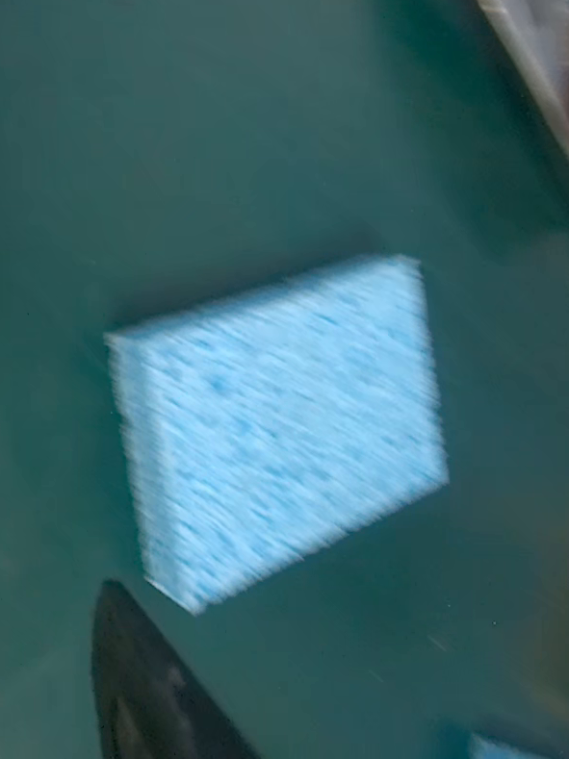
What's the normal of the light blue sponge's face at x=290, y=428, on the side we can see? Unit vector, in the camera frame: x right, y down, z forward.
[0.77, 0.16, -0.61]
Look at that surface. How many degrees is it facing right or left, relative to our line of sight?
right by 52 degrees
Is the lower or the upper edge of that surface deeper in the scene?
the lower edge
